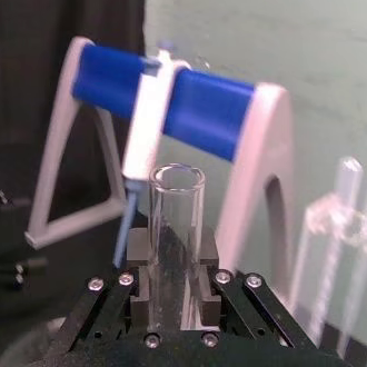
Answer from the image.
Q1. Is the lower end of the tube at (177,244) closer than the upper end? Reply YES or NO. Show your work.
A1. Ends: lower (173,332); upper (181,164)
Axis, upper to lower (right, down, forward): (-0.05, 0.94, 0.33)
Result: NO

